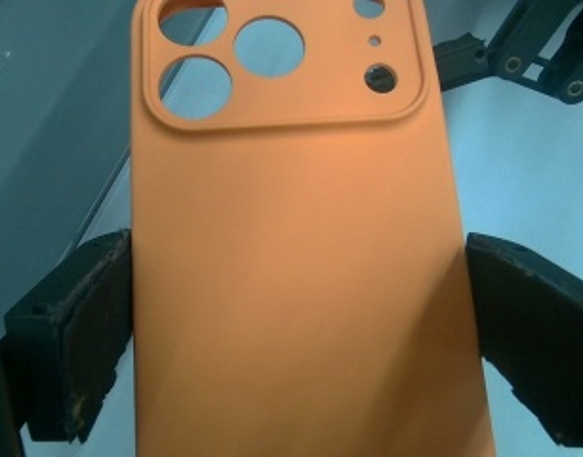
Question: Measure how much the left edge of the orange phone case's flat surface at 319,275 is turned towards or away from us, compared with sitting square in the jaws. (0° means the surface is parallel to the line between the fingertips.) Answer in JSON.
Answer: {"direction": "towards", "degrees": 1}

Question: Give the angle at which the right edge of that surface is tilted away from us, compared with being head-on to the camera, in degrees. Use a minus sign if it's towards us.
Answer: 9

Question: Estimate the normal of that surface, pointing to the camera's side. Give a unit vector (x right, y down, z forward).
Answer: x=0.09, y=-0.16, z=-0.98

